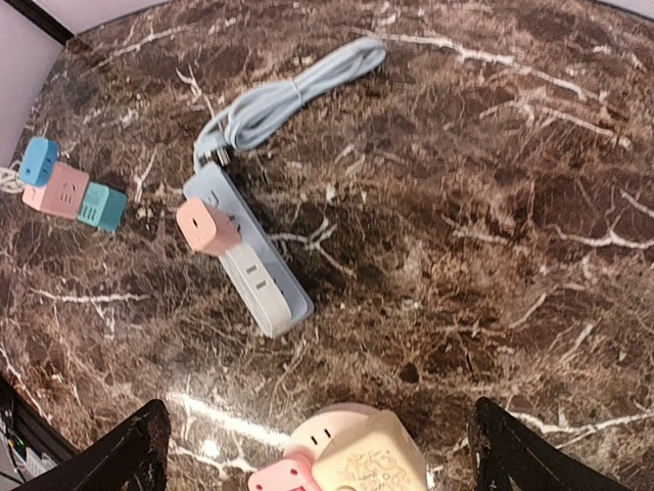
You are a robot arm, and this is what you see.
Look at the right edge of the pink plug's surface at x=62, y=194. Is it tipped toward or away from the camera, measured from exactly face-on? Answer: away
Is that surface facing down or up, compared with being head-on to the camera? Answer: down
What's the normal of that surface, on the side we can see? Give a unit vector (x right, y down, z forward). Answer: x=0.92, y=0.30, z=-0.25
